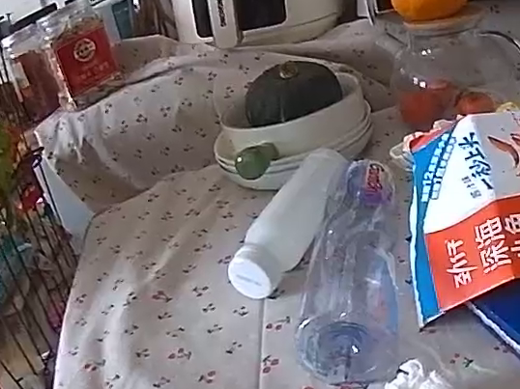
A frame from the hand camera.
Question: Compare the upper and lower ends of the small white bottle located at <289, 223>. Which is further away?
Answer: Upper.

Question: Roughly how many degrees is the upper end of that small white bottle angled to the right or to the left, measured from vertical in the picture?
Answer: Right by 31 degrees.

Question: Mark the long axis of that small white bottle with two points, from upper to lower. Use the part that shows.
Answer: <335, 150> and <246, 297>

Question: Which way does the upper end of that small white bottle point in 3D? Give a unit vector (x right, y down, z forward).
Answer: [0.43, -0.62, 0.66]

